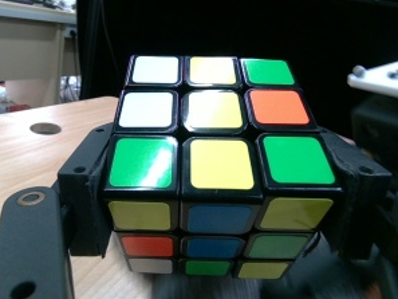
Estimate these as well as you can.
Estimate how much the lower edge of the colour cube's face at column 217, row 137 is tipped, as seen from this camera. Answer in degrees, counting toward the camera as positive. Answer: 41
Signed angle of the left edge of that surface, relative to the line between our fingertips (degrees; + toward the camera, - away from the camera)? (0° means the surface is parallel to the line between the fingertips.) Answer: -2
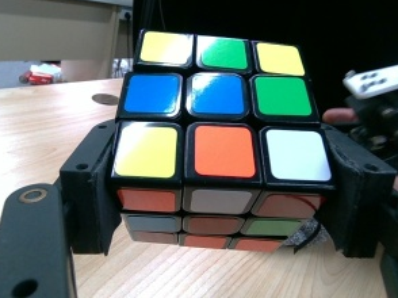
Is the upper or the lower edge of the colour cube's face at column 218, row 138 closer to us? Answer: The lower edge
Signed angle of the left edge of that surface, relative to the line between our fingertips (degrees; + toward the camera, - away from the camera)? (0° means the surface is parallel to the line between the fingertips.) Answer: -1
